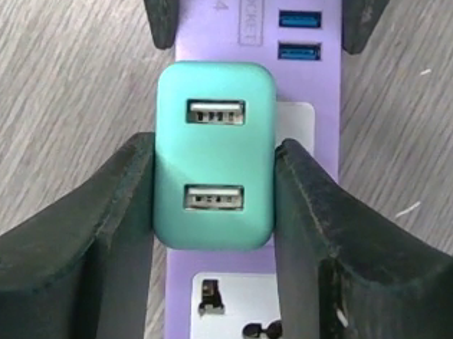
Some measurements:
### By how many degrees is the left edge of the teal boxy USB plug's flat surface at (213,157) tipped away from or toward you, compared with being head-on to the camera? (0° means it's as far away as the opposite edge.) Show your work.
Normal (right, down, forward): (0.03, 0.00, -1.00)
Result: 1° toward

